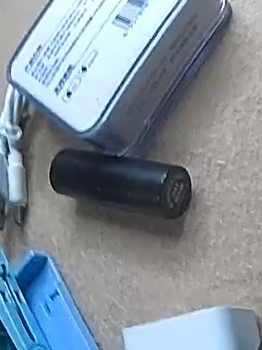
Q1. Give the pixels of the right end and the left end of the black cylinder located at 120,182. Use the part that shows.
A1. 190,197 and 50,167

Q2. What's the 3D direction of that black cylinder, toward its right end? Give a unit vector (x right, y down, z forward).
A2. (0.77, 0.15, -0.62)

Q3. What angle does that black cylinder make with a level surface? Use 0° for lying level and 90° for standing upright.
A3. 2 degrees

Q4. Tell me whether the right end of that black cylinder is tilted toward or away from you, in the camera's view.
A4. toward

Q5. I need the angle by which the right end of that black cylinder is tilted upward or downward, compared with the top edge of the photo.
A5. 12 degrees down

